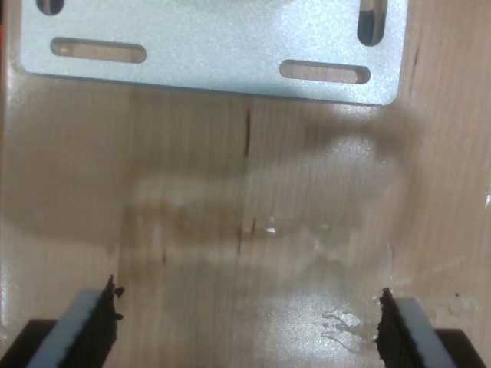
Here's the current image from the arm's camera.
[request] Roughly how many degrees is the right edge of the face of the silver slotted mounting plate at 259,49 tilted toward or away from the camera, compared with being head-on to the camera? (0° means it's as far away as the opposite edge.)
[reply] 4° away.
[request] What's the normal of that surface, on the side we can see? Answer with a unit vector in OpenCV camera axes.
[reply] [0.03, 0.20, -0.98]
